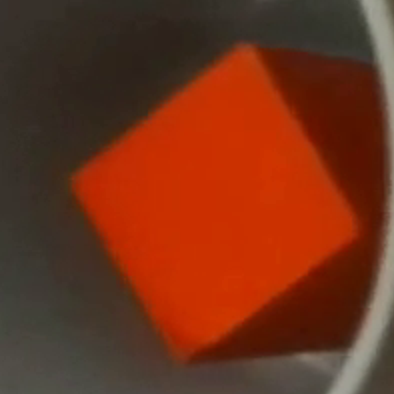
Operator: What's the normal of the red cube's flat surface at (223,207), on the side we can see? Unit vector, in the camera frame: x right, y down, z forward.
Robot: (-0.64, -0.01, -0.76)
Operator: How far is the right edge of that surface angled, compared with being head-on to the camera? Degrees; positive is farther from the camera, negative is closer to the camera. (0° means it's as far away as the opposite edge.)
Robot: -39
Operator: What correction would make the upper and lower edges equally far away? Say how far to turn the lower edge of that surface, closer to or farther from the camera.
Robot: Turn it farther from the camera by 1 deg.
